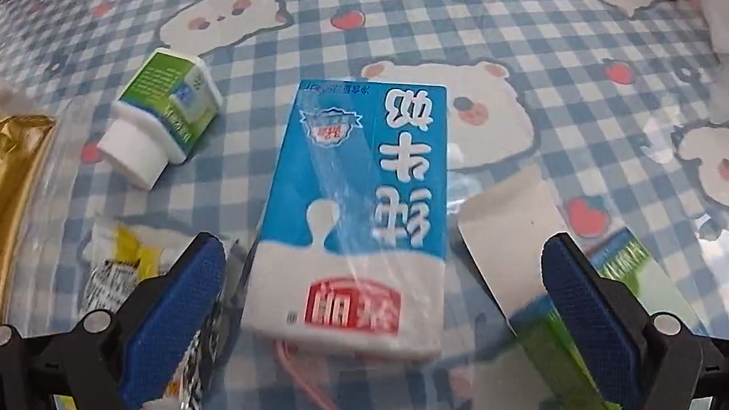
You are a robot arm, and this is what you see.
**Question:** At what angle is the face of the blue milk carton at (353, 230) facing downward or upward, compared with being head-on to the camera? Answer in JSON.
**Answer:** {"direction": "up", "degrees": 22}

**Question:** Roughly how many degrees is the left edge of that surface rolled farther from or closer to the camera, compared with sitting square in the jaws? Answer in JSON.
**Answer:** {"direction": "farther", "degrees": 2}

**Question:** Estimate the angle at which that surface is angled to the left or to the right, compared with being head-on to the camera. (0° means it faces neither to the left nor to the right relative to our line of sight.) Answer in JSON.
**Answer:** {"direction": "left", "degrees": 6}

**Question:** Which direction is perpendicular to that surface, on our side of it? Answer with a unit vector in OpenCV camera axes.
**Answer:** x=-0.08, y=-0.43, z=-0.90

